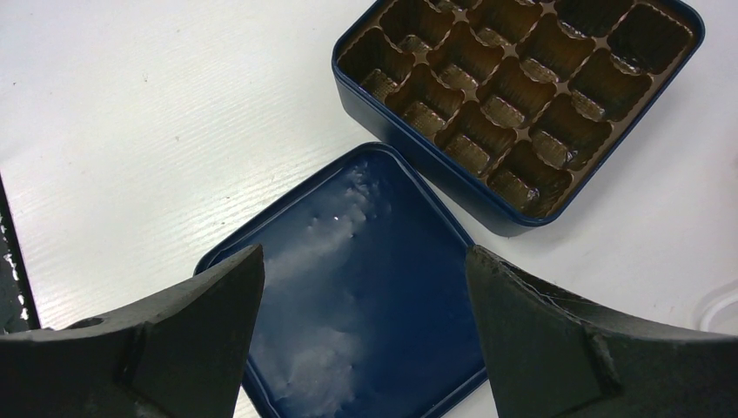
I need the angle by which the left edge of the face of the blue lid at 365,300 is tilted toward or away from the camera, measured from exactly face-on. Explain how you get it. Normal (right, down, forward): (-0.05, -0.20, -0.98)
Result: 4° away from the camera
